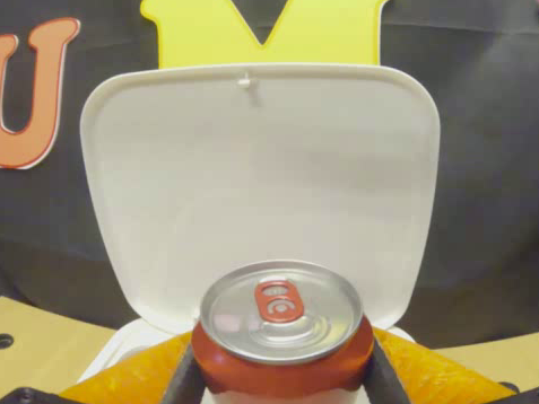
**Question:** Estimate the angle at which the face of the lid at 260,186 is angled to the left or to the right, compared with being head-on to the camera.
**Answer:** left by 7 deg

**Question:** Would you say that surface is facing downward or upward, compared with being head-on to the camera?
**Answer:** down

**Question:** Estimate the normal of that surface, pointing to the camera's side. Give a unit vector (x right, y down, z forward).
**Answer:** (-0.08, 0.40, -0.91)

